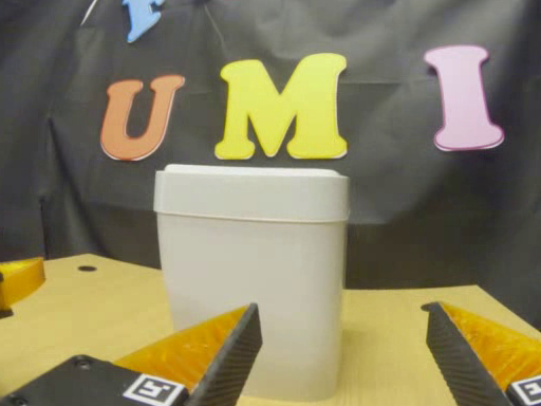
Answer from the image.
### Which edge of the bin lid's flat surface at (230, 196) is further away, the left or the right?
left

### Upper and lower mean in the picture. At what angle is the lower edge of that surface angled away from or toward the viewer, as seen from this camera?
away by 4°

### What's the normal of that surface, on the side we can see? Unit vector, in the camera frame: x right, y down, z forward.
(-0.23, 0.09, -0.97)

